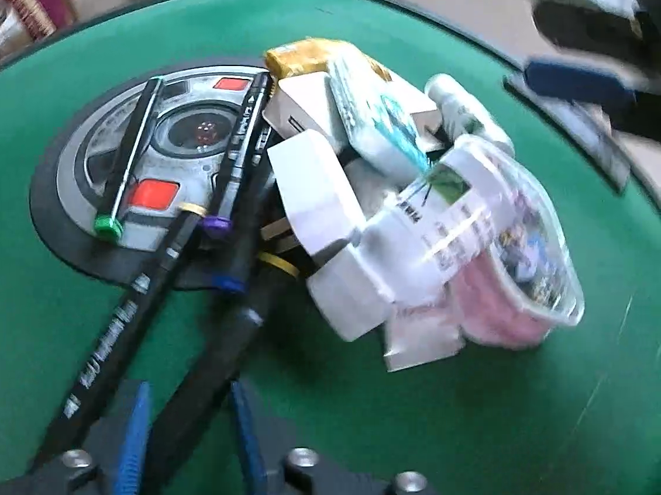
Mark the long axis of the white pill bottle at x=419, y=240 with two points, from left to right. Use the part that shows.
x=326, y=319 and x=504, y=156
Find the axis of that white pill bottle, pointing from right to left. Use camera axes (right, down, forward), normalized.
x=-0.75, y=0.65, z=0.10
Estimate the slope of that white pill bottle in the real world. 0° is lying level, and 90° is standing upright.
35 degrees
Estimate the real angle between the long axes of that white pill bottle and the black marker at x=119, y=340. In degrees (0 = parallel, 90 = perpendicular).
52 degrees
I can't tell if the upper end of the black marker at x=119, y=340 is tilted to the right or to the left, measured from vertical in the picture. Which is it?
to the right
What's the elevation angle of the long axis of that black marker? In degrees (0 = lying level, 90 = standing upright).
1 degree
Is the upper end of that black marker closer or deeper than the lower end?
deeper
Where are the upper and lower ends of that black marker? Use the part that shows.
x=201, y=207 and x=42, y=475
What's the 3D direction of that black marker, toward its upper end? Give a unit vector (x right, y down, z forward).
x=0.25, y=-0.74, z=0.62
